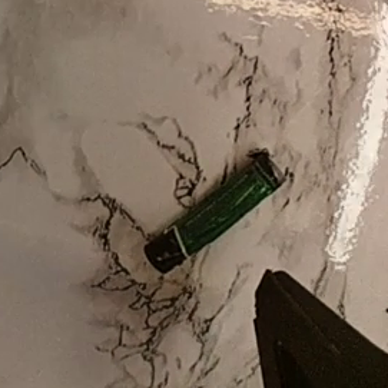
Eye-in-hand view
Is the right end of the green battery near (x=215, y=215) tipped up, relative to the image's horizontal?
yes
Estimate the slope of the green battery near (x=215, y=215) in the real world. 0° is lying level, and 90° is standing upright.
3°
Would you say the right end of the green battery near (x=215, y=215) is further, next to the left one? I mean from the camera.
no
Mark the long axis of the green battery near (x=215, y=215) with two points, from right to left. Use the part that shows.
(x=277, y=163) and (x=152, y=264)
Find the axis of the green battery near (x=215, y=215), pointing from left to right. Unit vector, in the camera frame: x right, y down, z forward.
(0.76, -0.63, -0.15)
